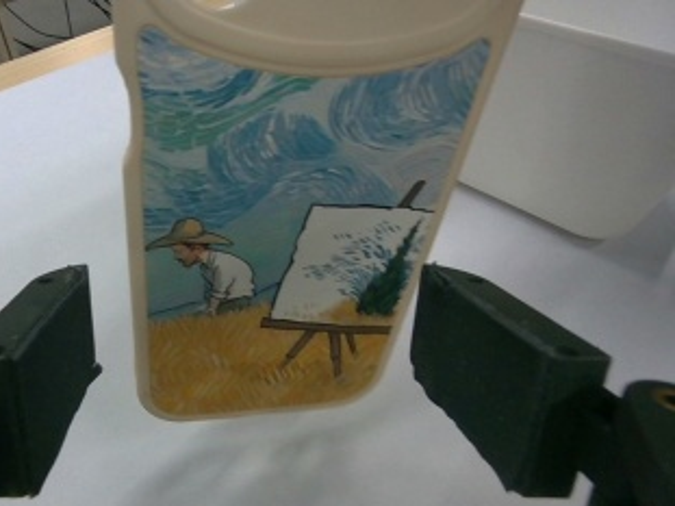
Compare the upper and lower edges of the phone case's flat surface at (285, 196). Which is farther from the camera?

Lower.

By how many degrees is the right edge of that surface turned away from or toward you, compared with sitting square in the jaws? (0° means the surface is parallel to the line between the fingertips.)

9 deg away.

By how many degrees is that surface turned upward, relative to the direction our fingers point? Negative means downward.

-14

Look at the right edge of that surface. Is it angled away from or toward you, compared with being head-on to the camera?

Away.

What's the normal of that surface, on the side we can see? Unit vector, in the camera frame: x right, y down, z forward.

[0.36, 0.52, -0.78]

